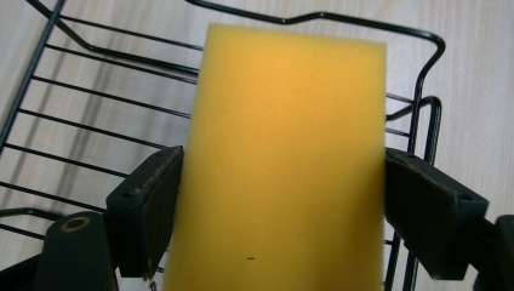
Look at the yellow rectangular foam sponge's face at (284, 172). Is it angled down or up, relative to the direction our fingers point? Up
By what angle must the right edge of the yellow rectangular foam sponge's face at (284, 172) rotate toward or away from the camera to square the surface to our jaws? 0°
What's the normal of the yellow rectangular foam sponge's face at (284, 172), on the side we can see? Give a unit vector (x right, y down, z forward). x=0.01, y=-0.15, z=-0.99
